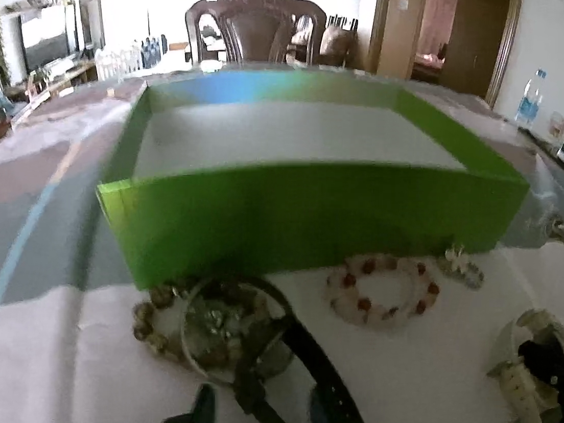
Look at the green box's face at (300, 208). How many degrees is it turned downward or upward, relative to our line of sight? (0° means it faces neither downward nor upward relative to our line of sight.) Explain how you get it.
Normal (right, down, forward): (0.24, 0.61, -0.75)
Result: downward by 39 deg
